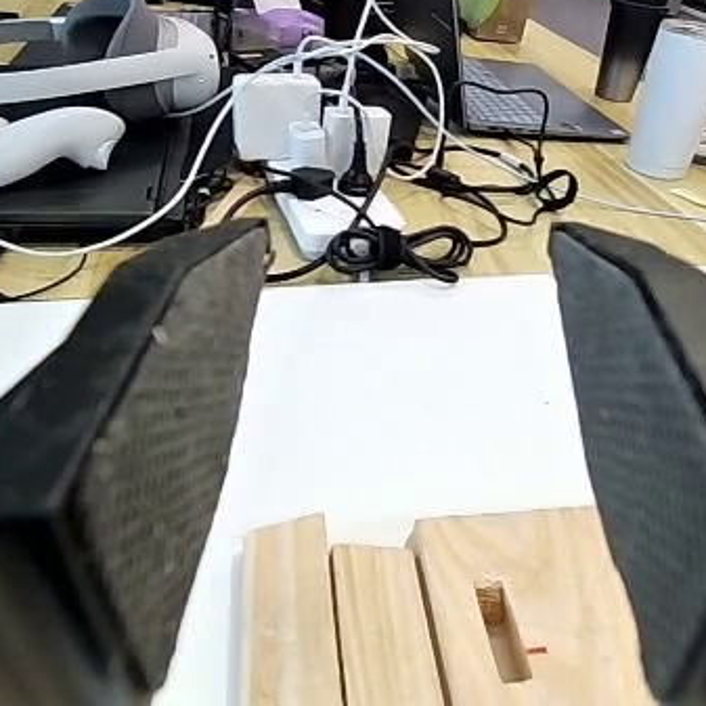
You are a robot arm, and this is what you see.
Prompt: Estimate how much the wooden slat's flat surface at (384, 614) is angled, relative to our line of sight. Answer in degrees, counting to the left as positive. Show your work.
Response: Normal (right, down, forward): x=0.08, y=-0.74, z=-0.66
Result: -7

